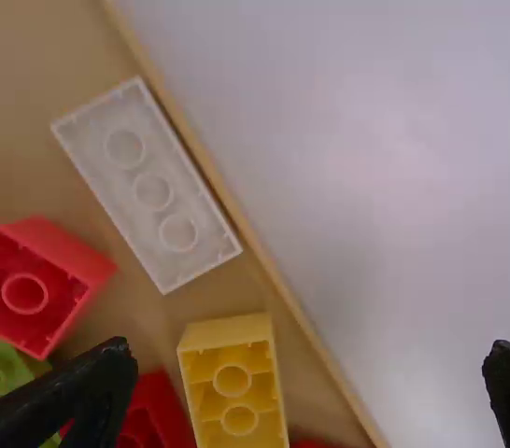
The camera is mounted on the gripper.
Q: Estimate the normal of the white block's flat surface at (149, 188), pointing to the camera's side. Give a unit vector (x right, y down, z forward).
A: (-0.03, 0.18, -0.98)
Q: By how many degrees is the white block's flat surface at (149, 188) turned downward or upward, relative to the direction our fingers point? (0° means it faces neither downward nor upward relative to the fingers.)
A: 15° up
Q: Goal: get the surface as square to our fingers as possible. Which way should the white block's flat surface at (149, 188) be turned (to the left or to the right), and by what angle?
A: Turn it 7° left
